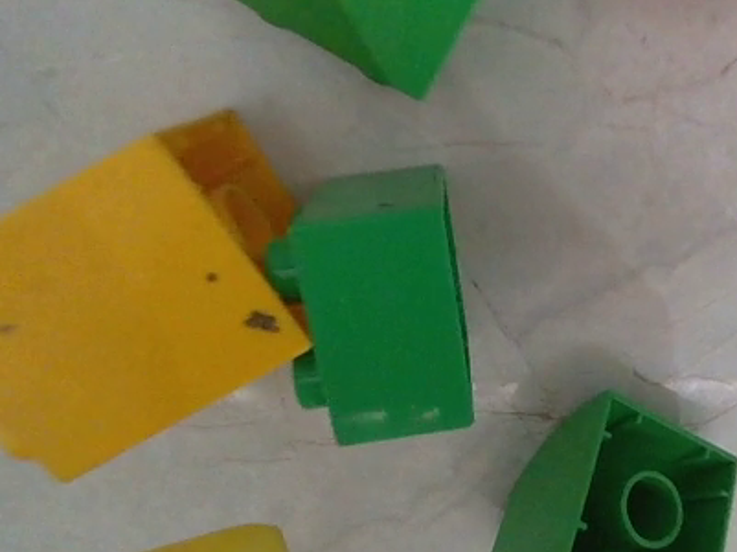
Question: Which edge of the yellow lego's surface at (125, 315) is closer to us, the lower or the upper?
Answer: upper

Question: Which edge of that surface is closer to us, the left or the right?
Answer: right

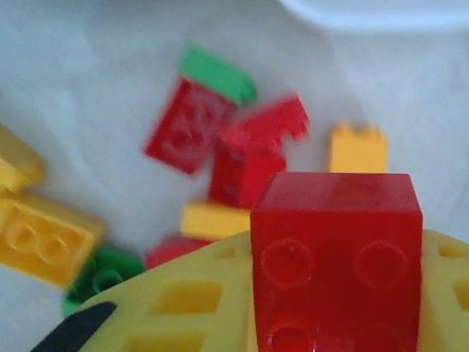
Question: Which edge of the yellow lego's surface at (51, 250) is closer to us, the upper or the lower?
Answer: upper

